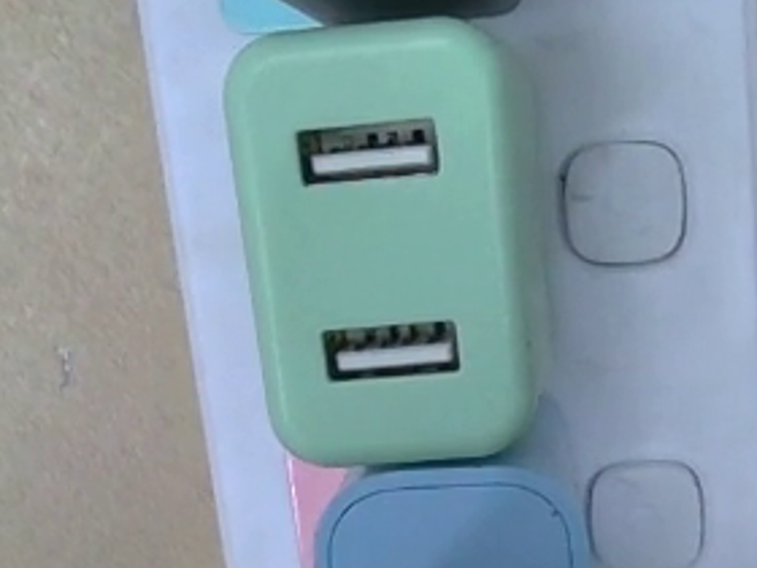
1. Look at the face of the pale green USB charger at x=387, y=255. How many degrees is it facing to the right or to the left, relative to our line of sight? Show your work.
Normal (right, down, forward): (-0.14, 0.11, -0.98)
Result: Left by 8°.
